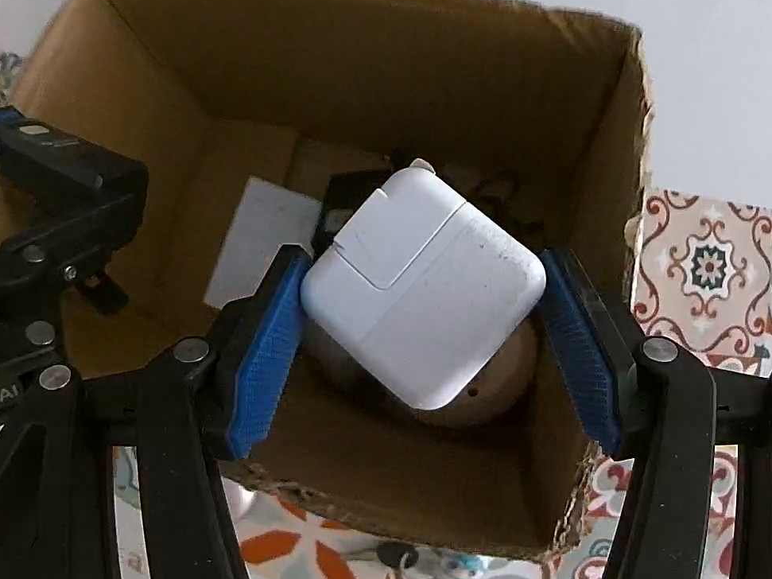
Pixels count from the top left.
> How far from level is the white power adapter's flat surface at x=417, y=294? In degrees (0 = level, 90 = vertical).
6 degrees
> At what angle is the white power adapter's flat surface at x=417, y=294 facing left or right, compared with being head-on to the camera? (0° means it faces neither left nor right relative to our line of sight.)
7 degrees left
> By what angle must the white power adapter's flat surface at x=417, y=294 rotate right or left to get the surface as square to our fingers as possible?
turn it 7 degrees right
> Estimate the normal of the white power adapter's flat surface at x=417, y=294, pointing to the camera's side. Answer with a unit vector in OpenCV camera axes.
(-0.18, -0.01, -0.98)
